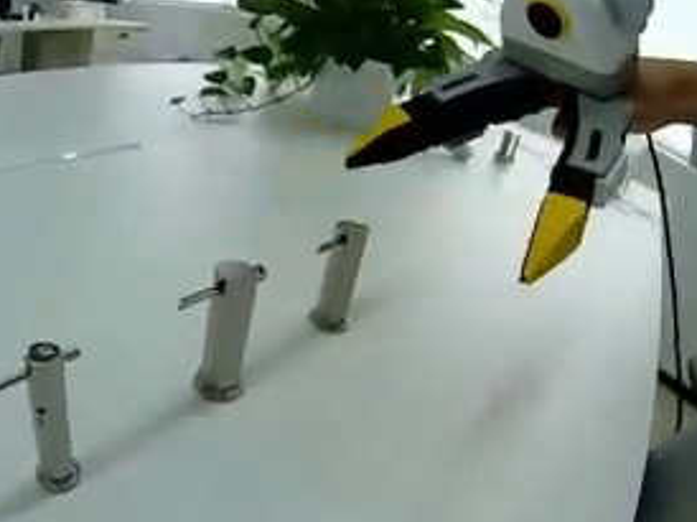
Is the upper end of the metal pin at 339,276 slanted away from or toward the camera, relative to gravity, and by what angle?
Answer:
3 degrees away
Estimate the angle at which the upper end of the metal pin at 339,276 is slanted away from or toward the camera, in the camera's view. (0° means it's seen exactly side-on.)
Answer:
23 degrees toward
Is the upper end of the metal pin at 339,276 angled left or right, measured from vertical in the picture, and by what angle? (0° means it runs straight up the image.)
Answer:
14 degrees right
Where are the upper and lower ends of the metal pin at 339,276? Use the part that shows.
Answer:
352,221 and 326,331
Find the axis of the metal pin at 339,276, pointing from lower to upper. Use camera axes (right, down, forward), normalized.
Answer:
[0.22, -0.91, -0.36]
